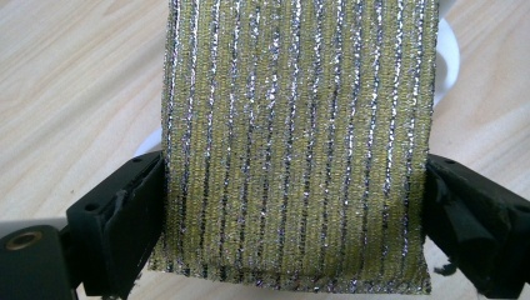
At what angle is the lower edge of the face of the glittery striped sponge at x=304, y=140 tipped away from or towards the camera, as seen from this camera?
0°.

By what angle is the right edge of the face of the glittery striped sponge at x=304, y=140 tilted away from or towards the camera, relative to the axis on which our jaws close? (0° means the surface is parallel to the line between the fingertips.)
Towards by 3°.

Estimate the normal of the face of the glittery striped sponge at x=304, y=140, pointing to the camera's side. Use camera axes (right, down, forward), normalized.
[-0.06, 0.03, -1.00]

